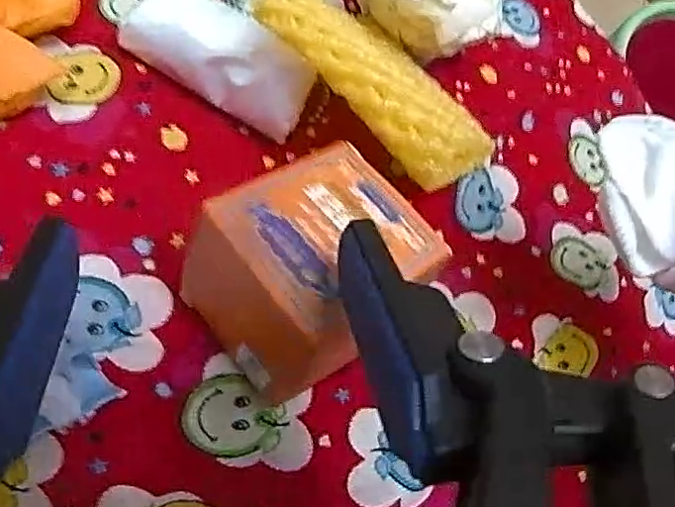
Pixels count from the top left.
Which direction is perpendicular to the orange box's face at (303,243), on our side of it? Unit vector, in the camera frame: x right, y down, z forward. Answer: [0.30, -0.47, -0.83]
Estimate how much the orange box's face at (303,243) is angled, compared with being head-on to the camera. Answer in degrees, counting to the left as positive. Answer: -17
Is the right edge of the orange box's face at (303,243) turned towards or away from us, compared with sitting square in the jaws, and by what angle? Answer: Away from us by 8 deg
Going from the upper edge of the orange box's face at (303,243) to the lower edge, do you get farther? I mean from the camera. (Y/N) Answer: N
